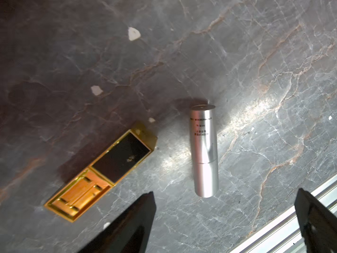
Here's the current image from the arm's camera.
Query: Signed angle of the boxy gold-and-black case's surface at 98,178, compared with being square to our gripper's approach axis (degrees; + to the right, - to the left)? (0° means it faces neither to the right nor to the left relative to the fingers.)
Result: 15
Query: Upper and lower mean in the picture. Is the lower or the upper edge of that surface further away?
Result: the lower edge
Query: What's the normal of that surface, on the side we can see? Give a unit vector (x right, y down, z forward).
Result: x=-0.06, y=0.34, z=-0.94
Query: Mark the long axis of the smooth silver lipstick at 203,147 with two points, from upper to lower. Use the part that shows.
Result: 200,102 and 207,197
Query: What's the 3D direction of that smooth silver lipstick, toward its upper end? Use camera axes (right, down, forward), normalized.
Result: x=-0.14, y=-0.94, z=-0.30
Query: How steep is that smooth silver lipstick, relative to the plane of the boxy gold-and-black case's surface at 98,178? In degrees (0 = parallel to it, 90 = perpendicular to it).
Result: 2 deg
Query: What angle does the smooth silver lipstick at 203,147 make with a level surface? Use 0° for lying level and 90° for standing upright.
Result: 0 deg
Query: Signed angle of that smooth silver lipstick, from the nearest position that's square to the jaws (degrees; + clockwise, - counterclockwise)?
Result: -2
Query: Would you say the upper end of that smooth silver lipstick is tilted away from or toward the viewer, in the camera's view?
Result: toward the viewer
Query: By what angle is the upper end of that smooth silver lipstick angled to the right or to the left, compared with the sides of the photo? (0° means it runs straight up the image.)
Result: 4 deg to the left
